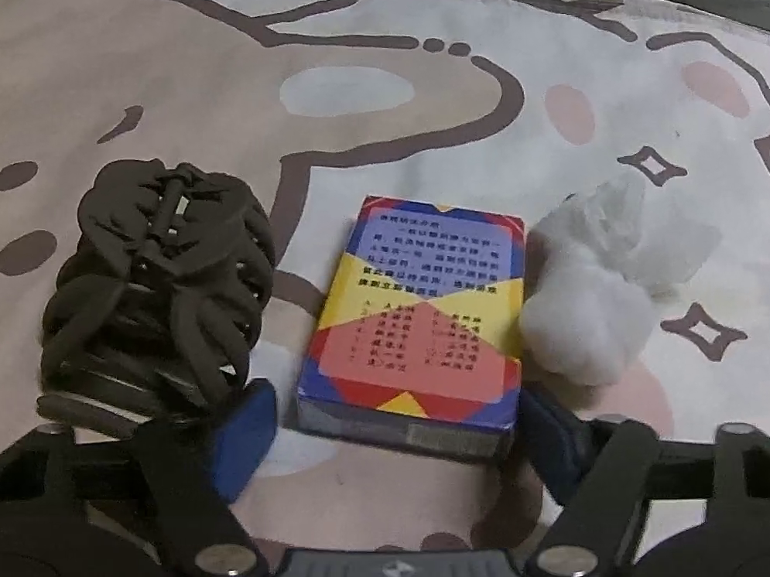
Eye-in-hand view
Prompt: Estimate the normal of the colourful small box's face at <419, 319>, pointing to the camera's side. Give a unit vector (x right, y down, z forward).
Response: (0.04, -0.58, -0.82)

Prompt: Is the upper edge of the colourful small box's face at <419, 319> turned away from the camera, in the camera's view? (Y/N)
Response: Y

